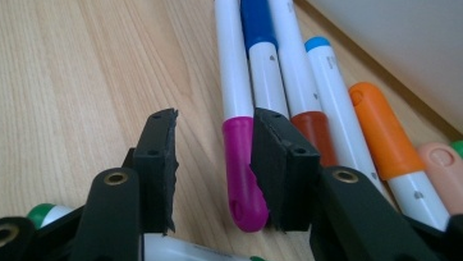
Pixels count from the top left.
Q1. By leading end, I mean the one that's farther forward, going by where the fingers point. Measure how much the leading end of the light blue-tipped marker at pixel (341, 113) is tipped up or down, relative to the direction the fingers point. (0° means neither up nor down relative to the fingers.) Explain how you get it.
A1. Ends: upper (314, 37); lower (370, 197)
Axis, lower to upper (right, down, forward): [-0.14, -0.92, 0.37]
Fingers: [-0.14, -0.36, 0.92]
Result: Up by 46°

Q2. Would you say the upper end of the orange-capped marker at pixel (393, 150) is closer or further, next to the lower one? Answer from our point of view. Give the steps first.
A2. Ends: upper (361, 81); lower (431, 232)
Axis, lower to upper (right, down, forward): [-0.20, -0.93, 0.32]
Result: Further

